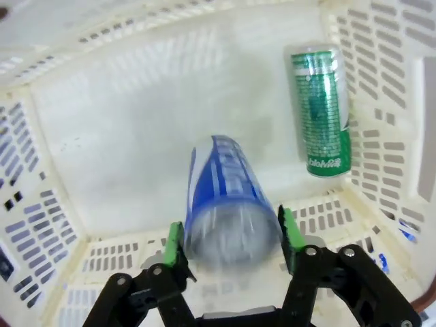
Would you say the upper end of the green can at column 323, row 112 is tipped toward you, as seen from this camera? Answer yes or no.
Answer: Yes
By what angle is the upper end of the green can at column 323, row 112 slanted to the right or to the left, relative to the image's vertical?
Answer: Left by 7 degrees
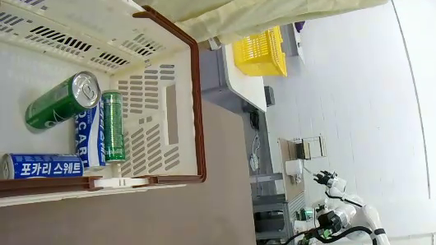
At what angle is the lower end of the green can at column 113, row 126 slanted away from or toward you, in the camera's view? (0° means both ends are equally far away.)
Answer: Toward by 14 degrees
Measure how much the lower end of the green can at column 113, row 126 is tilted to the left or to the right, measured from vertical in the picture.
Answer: Right by 2 degrees
